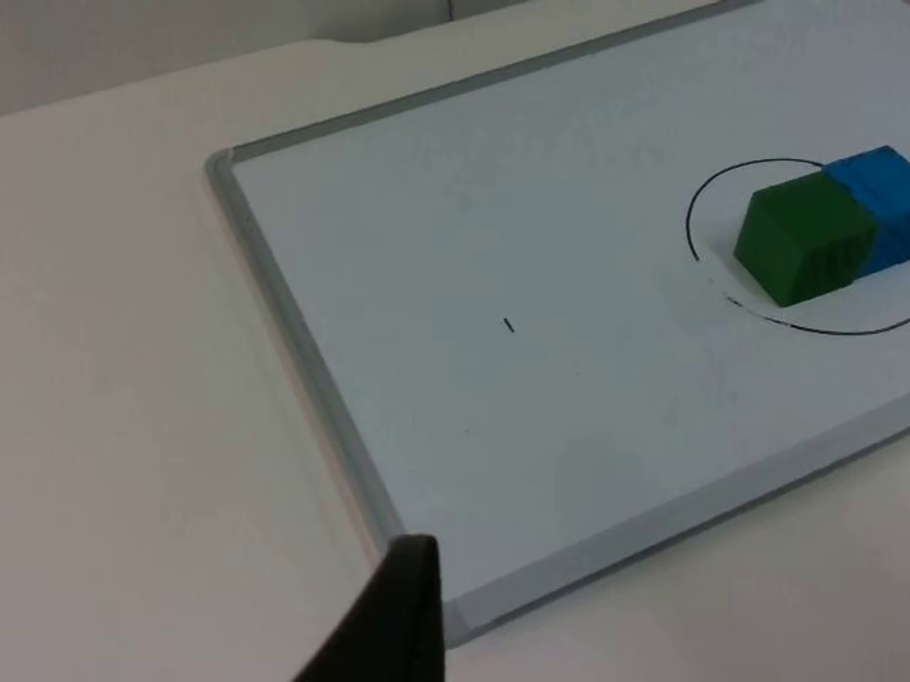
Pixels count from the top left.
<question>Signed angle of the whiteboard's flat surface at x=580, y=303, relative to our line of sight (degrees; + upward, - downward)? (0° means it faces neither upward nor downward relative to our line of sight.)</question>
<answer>44</answer>
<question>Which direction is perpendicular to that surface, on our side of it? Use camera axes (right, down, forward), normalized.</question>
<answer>[-0.04, -0.66, -0.75]</answer>
